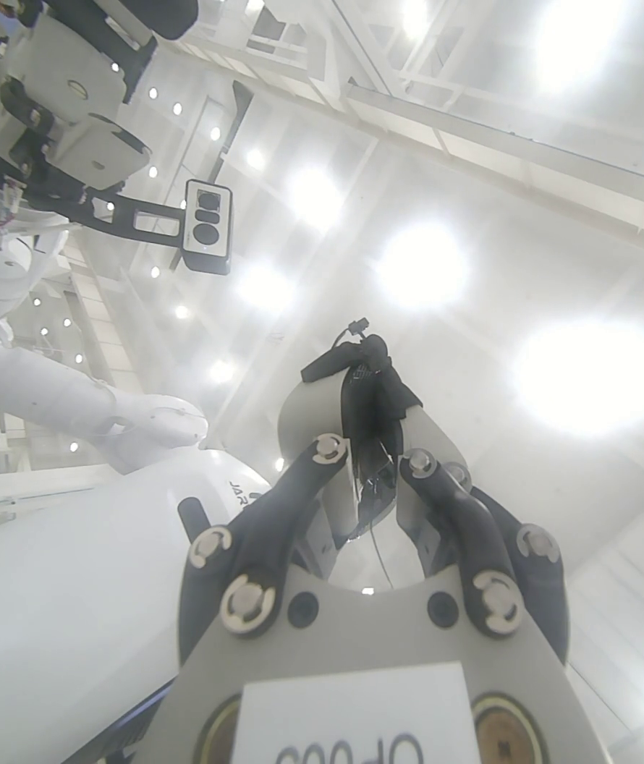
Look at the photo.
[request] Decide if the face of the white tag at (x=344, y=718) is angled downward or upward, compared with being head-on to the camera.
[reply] up
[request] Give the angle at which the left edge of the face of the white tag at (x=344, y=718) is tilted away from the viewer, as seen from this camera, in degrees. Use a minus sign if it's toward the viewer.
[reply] 3
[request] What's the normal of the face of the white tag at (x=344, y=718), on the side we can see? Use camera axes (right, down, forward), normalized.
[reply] [-0.07, -0.85, -0.52]
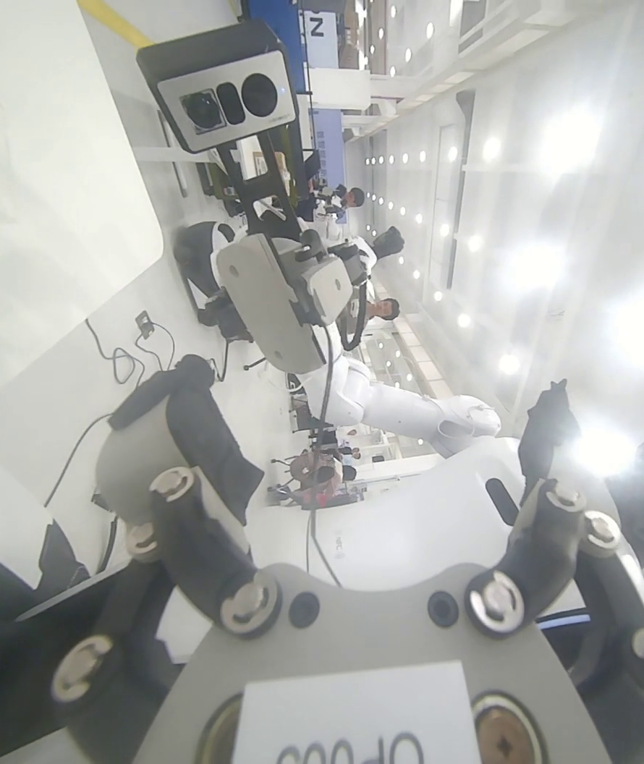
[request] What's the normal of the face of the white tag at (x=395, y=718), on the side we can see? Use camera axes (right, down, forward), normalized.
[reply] [-0.22, -0.74, -0.64]
